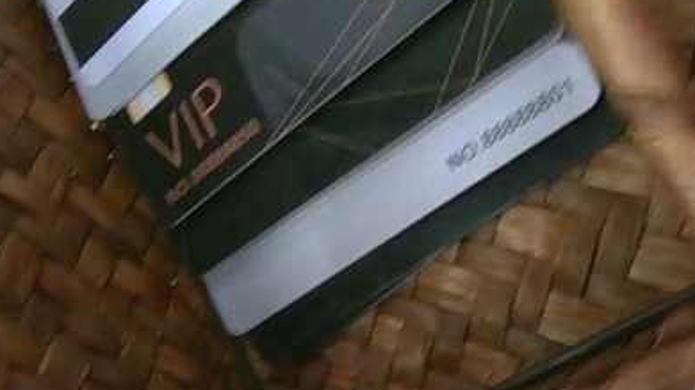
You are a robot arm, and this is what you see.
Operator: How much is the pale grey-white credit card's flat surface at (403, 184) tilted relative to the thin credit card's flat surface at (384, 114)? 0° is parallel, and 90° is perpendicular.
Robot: 1 deg
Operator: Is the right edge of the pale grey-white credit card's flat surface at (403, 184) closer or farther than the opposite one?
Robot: Closer
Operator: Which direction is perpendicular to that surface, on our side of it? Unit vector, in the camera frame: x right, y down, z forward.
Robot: [-0.42, -0.04, -0.91]
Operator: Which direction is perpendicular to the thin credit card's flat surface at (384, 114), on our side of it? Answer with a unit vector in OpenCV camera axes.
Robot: [-0.43, -0.06, -0.90]
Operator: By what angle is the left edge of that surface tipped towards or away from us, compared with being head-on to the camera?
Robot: Away from us by 23 deg
